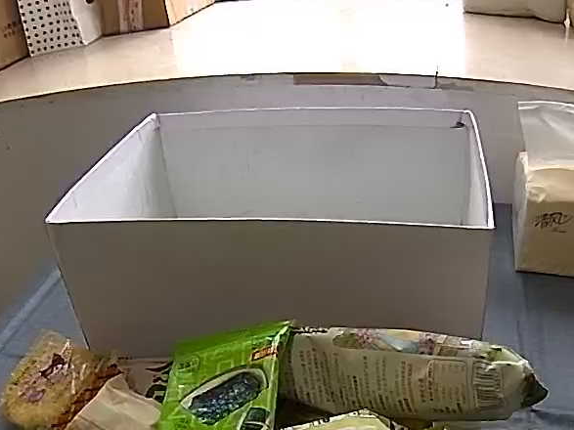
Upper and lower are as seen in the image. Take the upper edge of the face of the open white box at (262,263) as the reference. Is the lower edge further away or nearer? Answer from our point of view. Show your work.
Normal (right, down, forward): [-0.18, 0.49, -0.86]
Result: further away
